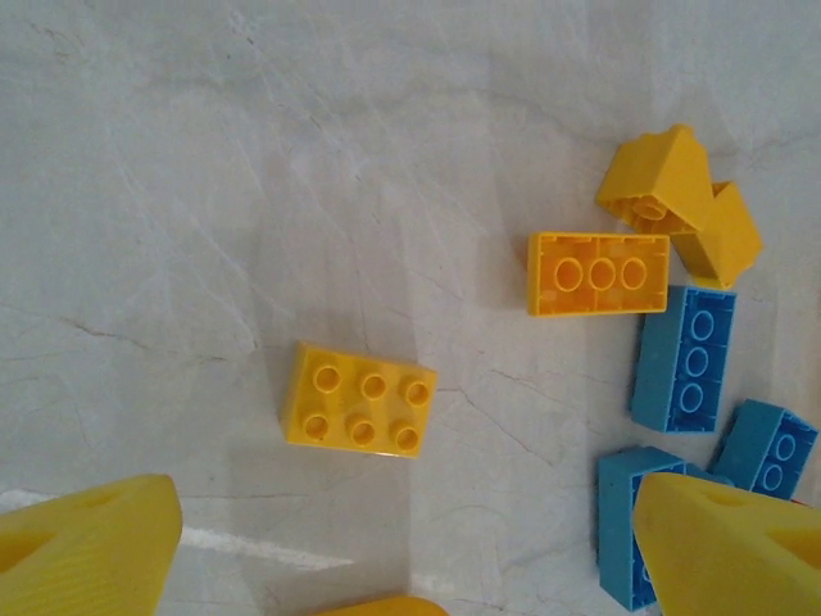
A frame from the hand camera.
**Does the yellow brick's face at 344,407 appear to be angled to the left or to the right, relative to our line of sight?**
Right

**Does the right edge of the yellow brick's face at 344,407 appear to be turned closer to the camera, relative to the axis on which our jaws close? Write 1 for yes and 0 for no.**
0

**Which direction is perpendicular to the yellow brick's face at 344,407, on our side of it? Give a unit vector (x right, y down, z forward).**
(0.38, 0.03, -0.92)

